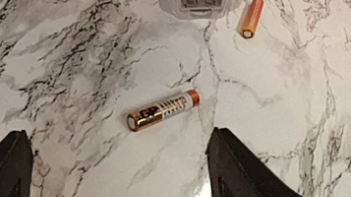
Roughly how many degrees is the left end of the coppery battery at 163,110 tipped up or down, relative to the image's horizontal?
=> 23 deg down.
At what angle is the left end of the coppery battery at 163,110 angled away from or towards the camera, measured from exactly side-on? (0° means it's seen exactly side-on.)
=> 37 deg towards the camera.
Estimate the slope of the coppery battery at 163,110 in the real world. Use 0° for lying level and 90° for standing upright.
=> 3 deg.
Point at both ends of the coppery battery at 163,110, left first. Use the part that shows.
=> 128,125 and 198,95
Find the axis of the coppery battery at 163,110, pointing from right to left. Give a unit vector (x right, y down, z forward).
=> x=-0.72, y=0.29, z=-0.63
